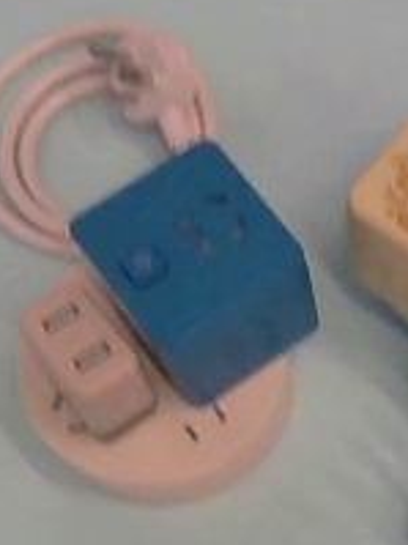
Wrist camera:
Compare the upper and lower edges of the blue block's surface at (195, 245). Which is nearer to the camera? The lower edge.
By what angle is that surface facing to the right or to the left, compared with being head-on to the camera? To the left by 10°.
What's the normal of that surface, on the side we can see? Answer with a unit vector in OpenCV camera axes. [-0.15, -0.46, -0.87]
